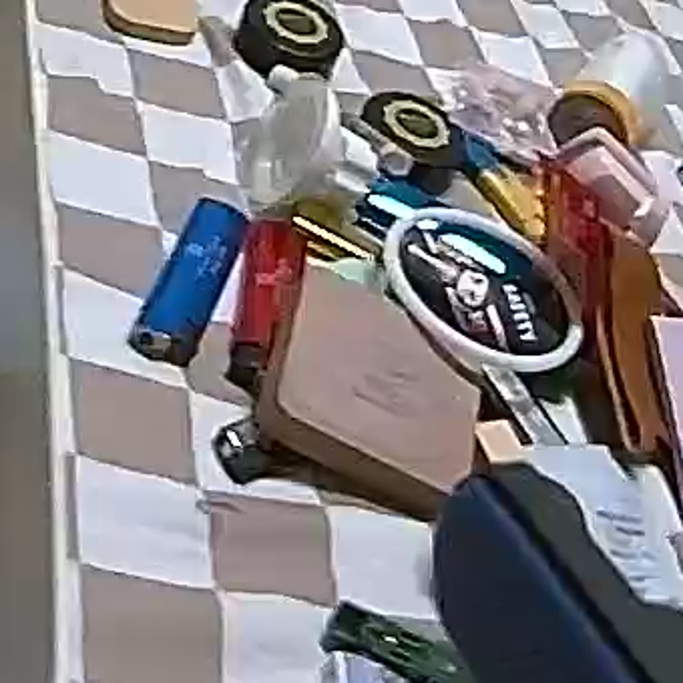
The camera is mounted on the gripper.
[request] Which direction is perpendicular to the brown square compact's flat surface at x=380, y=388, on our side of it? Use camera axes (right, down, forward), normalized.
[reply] [0.51, -0.49, -0.71]
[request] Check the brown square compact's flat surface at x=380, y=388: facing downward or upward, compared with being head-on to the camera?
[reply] up
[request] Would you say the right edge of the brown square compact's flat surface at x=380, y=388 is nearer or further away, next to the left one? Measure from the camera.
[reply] further away
